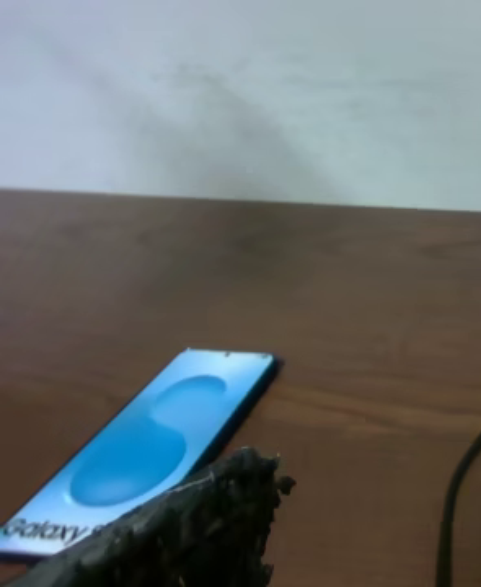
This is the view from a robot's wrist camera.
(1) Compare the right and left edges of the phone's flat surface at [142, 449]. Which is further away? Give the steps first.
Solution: Normal (right, down, forward): x=-0.24, y=-0.85, z=-0.47
Result: Left.
